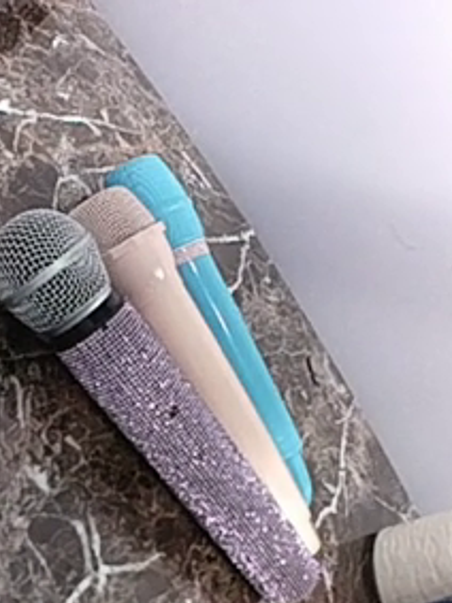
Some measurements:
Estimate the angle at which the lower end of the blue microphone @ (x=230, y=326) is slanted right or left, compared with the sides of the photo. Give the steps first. Ends: lower (x=313, y=500); upper (x=141, y=155)
Result: right by 26°
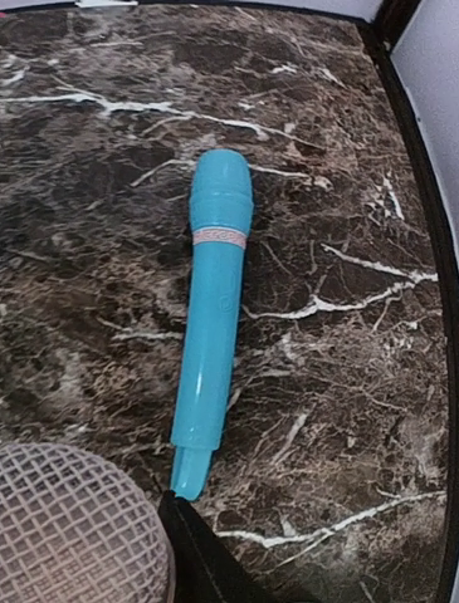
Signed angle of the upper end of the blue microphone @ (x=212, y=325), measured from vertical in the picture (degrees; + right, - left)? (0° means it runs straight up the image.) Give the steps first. Ends: upper (x=221, y=149); lower (x=185, y=498)
Result: 6
